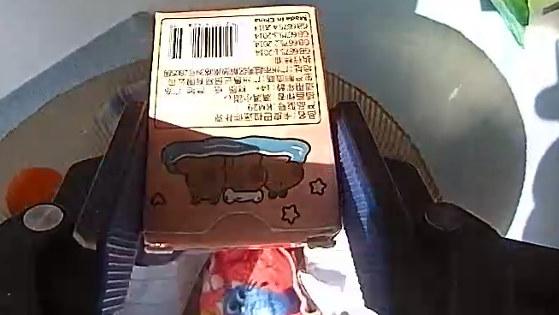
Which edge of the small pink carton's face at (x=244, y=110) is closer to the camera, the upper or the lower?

the lower edge

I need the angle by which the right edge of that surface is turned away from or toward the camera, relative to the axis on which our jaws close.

4 degrees toward the camera

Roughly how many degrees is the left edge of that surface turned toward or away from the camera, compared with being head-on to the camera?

3 degrees away from the camera

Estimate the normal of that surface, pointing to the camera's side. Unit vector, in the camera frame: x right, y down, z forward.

x=0.01, y=-0.29, z=-0.96

